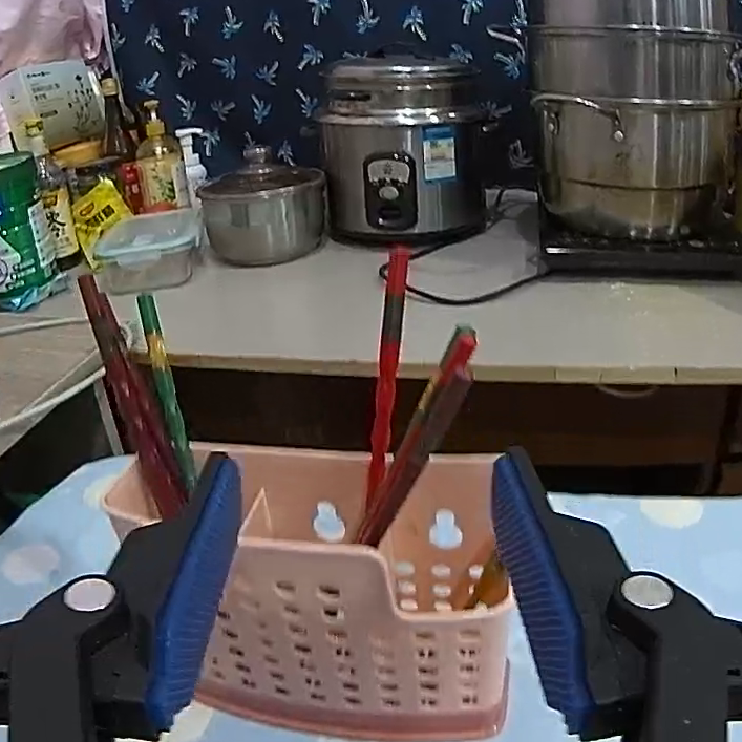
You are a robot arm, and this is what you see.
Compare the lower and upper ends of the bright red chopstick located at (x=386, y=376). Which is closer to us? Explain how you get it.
Ends: lower (x=372, y=507); upper (x=400, y=244)
Axis, upper to lower (right, down, forward): (-0.10, 0.99, 0.14)
Result: the upper end

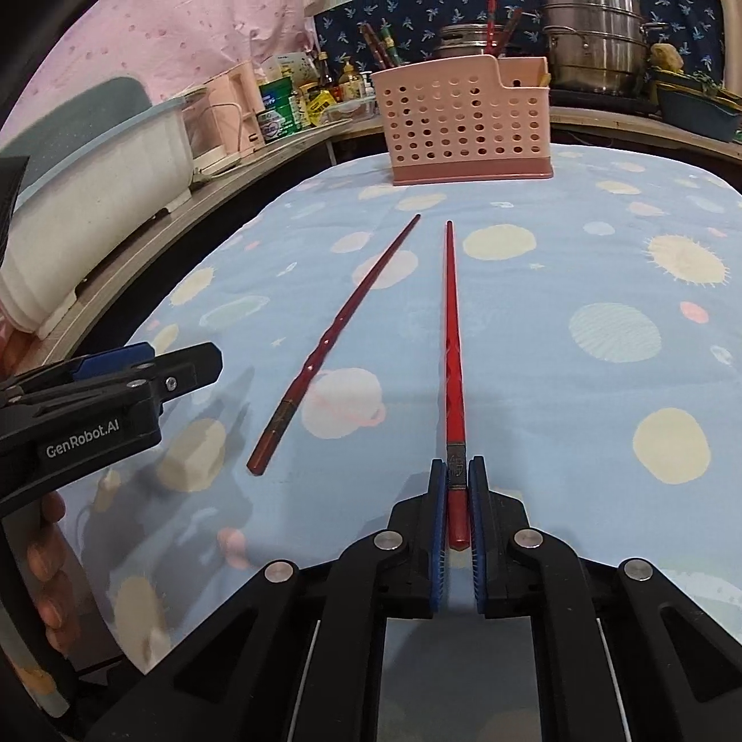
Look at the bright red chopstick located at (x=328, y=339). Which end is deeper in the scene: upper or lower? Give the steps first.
Ends: upper (x=419, y=214); lower (x=252, y=473)
Axis, lower to upper (right, down, forward): (0.38, -0.75, 0.54)
Result: the upper end

